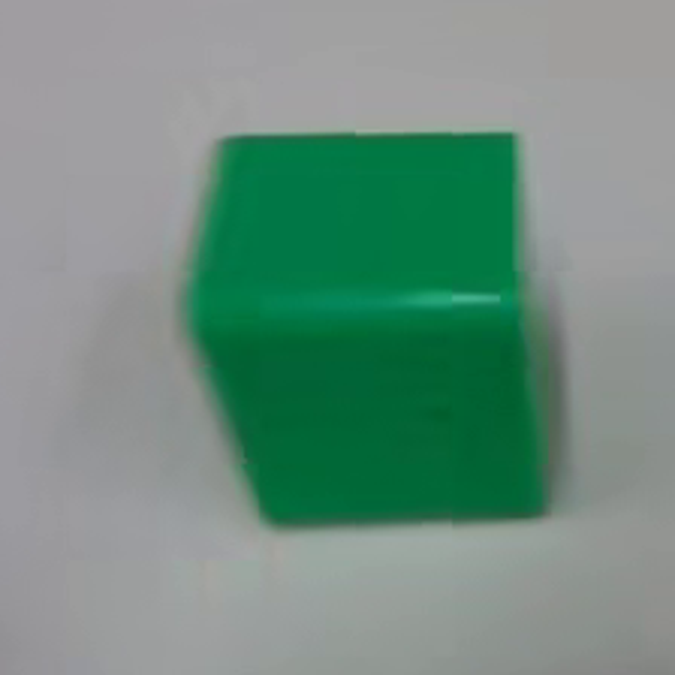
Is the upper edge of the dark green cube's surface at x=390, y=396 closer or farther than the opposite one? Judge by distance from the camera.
Closer.
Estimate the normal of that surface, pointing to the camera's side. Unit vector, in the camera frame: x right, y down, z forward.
x=-0.13, y=0.60, z=-0.79
